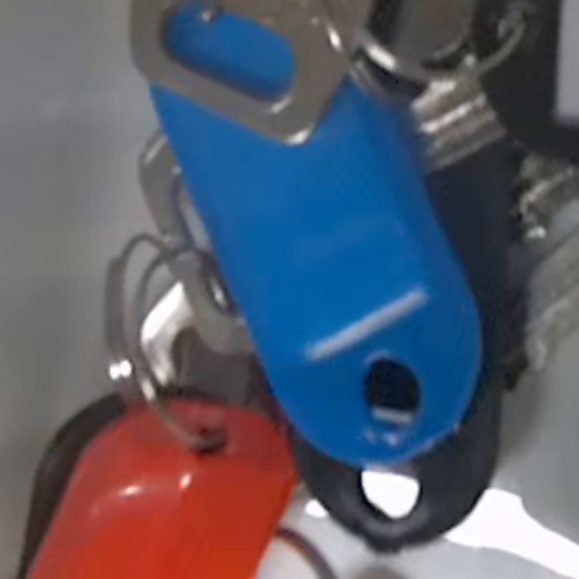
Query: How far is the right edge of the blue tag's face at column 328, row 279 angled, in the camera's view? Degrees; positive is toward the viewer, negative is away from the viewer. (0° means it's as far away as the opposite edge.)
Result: 18
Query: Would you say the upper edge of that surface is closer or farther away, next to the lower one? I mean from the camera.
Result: Closer.
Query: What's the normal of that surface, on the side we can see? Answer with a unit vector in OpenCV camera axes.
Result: (-0.34, 0.22, -0.91)
